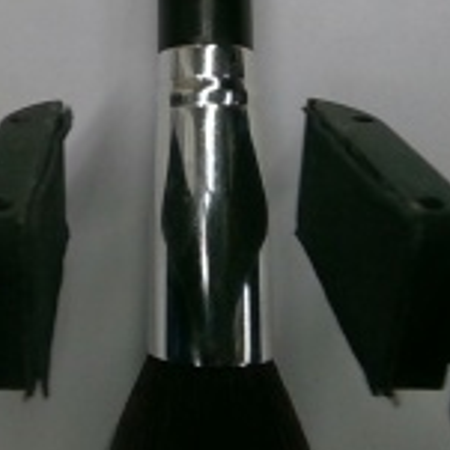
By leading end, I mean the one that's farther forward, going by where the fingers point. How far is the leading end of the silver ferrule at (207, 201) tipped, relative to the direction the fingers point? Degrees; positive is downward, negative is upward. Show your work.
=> Ends: upper (202, 46); lower (213, 365)
Axis, lower to upper (right, down, forward): (-0.03, -1.00, 0.02)
Fingers: (-0.15, -0.45, 0.88)
Result: -62
